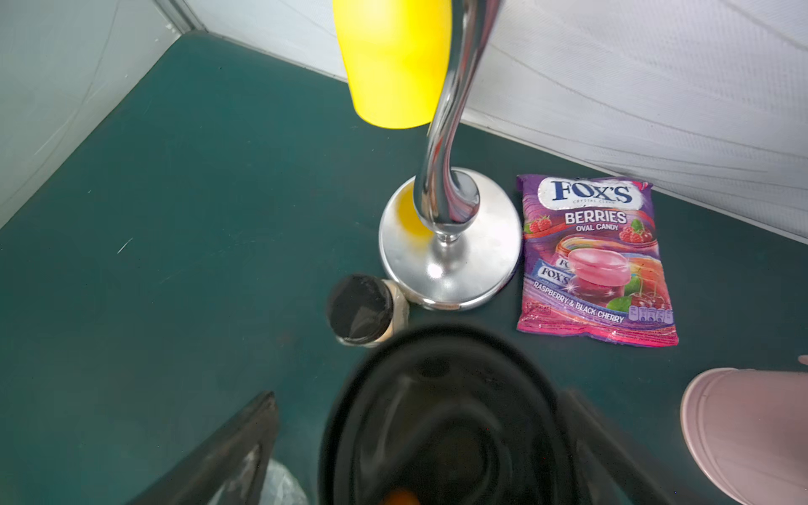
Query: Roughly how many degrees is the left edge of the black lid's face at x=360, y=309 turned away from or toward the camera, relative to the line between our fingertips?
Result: 0 deg.
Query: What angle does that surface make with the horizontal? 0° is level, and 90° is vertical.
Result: 5 deg.
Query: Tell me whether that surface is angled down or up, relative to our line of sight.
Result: Up.
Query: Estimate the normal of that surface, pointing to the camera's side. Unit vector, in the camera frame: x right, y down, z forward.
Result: (-0.02, -0.32, -0.95)
